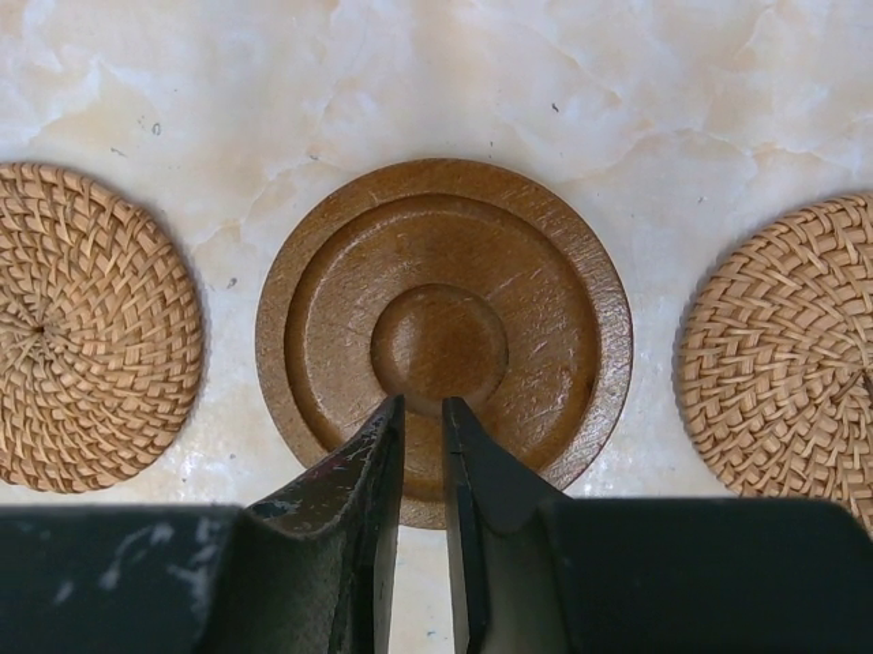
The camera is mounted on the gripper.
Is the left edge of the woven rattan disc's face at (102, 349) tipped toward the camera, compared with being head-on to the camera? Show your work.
Normal (right, down, forward): [-0.07, 0.17, -0.98]
Result: no
